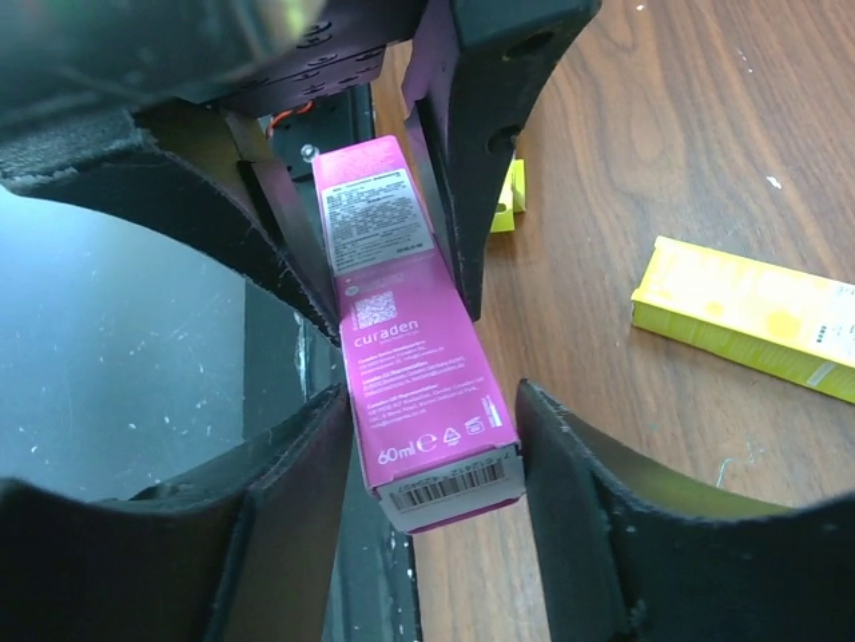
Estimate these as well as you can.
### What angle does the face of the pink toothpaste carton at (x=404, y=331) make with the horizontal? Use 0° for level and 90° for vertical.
25°

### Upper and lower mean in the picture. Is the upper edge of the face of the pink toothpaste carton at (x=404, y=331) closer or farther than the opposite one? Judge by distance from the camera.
farther

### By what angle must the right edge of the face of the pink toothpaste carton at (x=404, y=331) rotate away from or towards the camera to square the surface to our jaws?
turn it away from the camera by 11°

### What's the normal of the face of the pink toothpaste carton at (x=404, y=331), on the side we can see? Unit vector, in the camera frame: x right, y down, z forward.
x=-0.20, y=-0.66, z=-0.72

